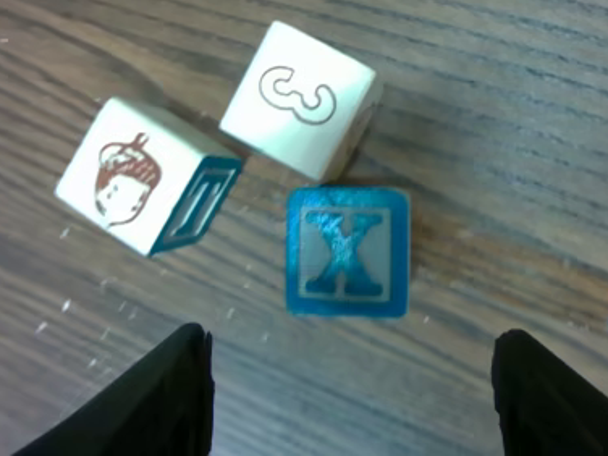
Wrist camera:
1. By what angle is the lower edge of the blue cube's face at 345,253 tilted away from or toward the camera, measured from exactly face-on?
Away by 7°.
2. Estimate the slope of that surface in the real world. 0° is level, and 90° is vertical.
2°.
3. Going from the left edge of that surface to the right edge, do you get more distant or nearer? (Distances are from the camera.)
Nearer.
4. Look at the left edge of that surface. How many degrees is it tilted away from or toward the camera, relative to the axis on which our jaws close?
Away by 6°.
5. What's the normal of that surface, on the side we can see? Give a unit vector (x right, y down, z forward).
x=-0.22, y=0.07, z=-0.97
